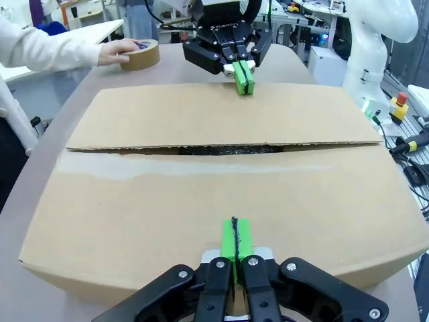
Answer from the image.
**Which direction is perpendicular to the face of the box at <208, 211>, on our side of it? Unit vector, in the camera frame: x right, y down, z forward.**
[0.00, -0.73, -0.69]

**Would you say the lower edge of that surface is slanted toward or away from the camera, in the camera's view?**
toward

